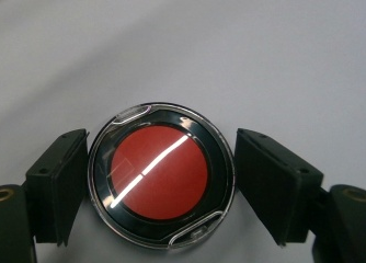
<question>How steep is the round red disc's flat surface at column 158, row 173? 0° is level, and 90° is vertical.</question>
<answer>1°</answer>
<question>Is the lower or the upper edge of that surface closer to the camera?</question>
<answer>lower</answer>
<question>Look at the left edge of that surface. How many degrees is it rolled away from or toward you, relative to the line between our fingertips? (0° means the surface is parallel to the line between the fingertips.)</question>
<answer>toward by 1°</answer>
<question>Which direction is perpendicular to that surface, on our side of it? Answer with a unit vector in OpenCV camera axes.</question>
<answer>(0.18, -0.41, -0.89)</answer>
